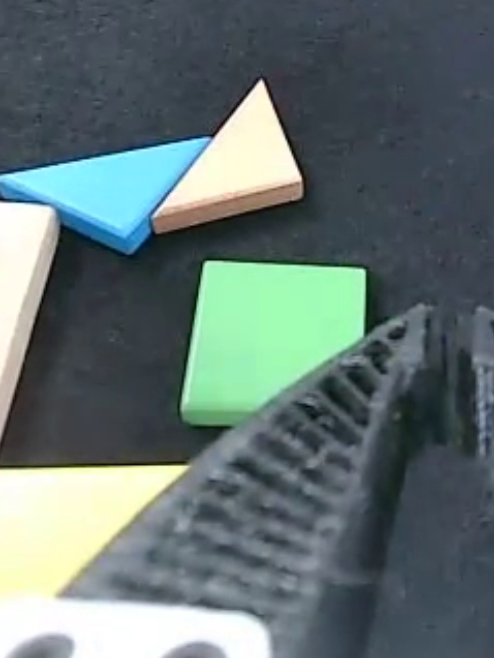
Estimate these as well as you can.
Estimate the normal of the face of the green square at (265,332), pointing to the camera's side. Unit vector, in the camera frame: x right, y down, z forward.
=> x=-0.10, y=-0.43, z=-0.90
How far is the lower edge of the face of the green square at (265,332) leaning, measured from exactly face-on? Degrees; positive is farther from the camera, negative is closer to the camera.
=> -25
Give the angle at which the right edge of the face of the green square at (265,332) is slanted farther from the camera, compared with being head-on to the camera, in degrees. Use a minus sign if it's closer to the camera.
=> -5
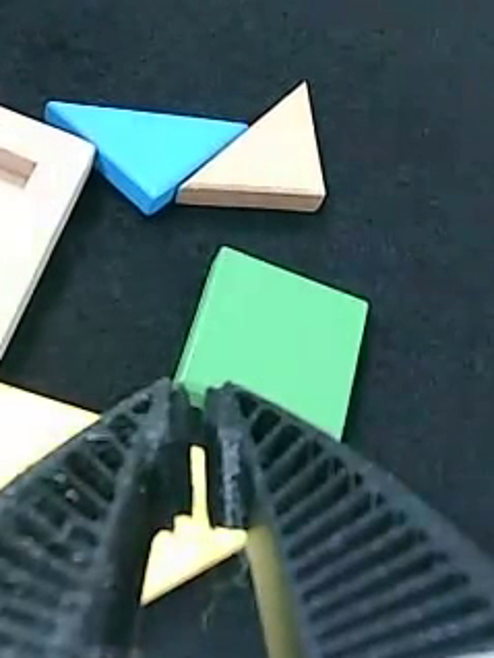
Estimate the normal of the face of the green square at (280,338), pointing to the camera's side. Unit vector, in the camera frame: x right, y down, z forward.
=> x=0.26, y=-0.40, z=-0.88
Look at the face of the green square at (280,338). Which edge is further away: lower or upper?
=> The upper edge.
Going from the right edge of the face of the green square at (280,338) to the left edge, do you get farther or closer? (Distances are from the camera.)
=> Closer.
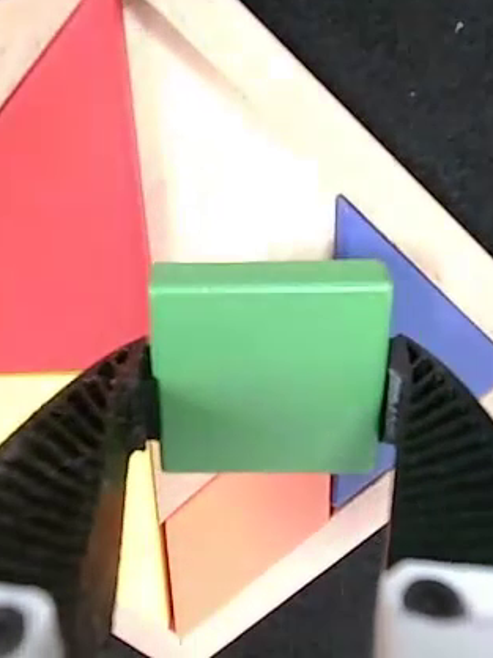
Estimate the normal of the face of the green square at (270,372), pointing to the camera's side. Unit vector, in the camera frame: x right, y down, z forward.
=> x=-0.01, y=0.46, z=-0.89
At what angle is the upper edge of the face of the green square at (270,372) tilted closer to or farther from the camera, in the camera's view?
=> 31 deg closer to the camera.
